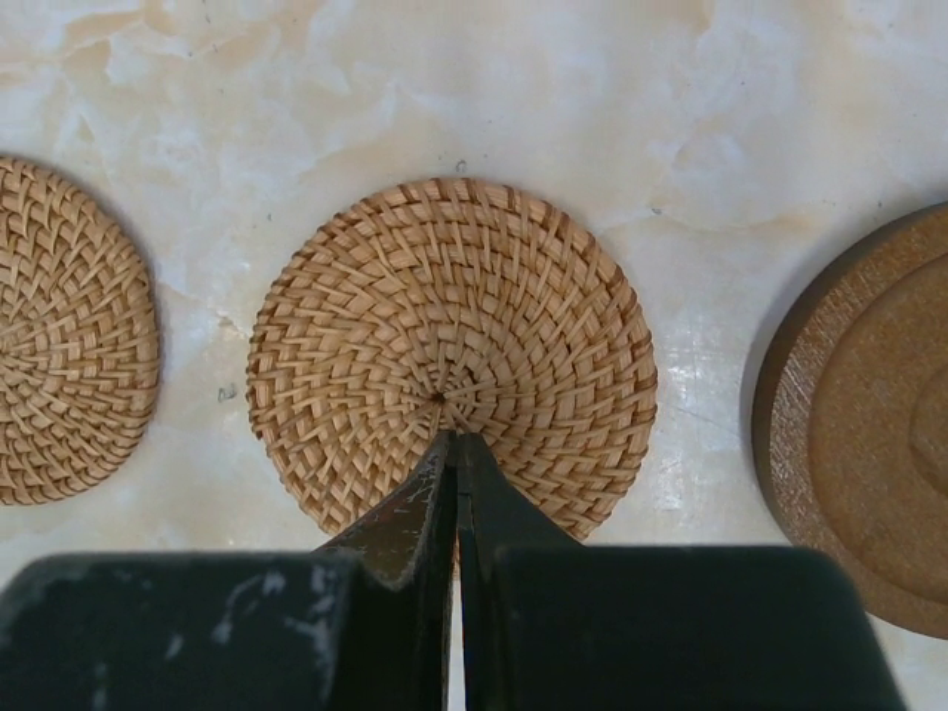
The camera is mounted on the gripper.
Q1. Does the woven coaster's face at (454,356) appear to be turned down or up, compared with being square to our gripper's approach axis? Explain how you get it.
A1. Normal (right, down, forward): (-0.10, 0.17, -0.98)
Fingers: (0.00, -0.76, 0.65)
Result: Up

